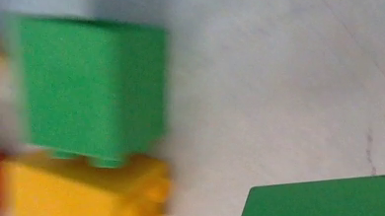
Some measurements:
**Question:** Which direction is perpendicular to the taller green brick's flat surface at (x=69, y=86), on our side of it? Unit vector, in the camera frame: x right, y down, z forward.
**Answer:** (-0.40, 0.19, -0.90)

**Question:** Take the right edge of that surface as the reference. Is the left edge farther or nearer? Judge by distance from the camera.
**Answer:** Farther.

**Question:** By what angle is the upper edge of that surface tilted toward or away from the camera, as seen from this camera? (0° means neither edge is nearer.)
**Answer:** Toward the camera by 11 degrees.

